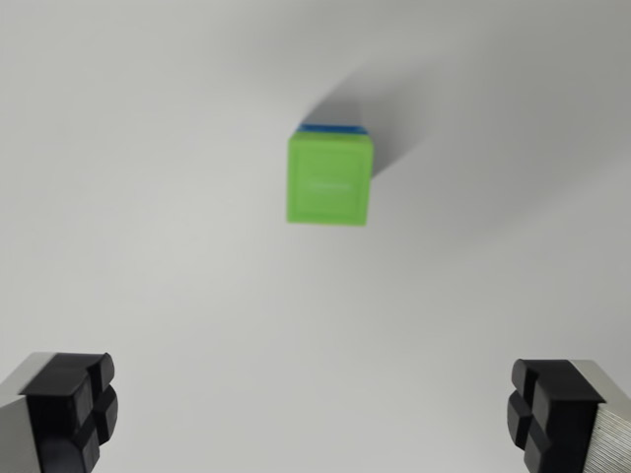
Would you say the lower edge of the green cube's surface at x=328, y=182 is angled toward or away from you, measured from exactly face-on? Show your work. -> Normal (right, down, forward): [-0.06, 0.29, -0.95]
Result: Away
